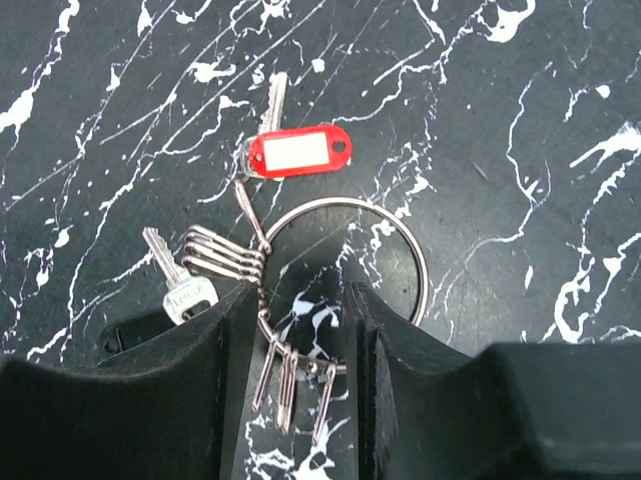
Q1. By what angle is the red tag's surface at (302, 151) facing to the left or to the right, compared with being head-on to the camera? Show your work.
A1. Normal (right, down, forward): (0.00, -0.01, -1.00)
Result: To the left by 3°

